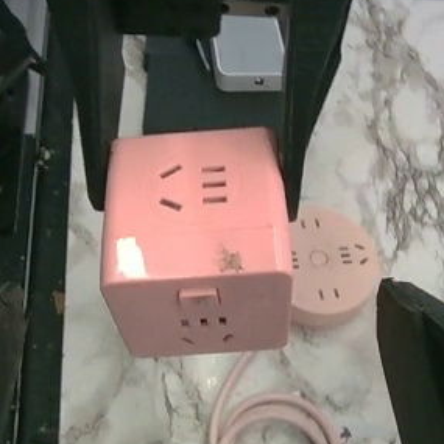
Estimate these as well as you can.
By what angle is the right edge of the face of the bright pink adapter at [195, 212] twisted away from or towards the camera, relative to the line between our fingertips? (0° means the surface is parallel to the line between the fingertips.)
0 deg.
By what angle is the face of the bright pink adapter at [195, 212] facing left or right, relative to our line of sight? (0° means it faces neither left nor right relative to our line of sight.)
Left by 5 deg.
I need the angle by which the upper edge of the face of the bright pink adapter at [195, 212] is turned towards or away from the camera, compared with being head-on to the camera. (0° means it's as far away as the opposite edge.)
Away by 39 deg.
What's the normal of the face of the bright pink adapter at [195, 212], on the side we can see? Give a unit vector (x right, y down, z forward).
[-0.03, -0.61, -0.79]
